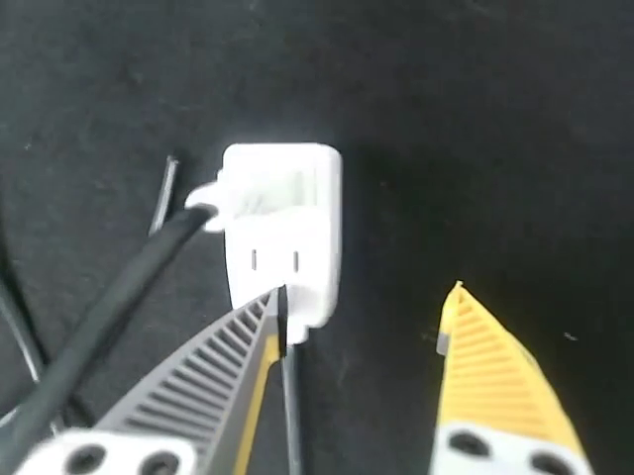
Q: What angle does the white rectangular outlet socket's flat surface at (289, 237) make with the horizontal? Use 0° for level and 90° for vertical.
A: 4 degrees
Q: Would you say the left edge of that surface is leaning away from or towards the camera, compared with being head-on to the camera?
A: Away
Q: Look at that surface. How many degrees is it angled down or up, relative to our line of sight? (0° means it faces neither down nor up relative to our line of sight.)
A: 8 degrees down
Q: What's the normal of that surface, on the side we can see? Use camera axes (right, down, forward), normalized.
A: [-0.14, 0.13, -0.98]
